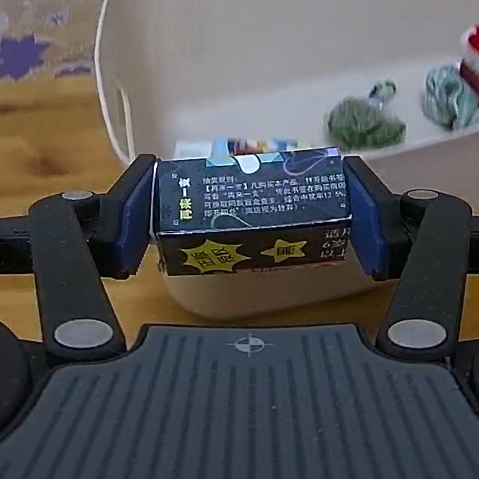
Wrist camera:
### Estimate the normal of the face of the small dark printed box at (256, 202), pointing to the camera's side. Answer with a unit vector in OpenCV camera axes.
[-0.08, -0.39, -0.92]

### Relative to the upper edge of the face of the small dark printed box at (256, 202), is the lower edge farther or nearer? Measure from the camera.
nearer

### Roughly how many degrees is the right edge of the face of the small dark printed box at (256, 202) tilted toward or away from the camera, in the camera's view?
4 degrees toward

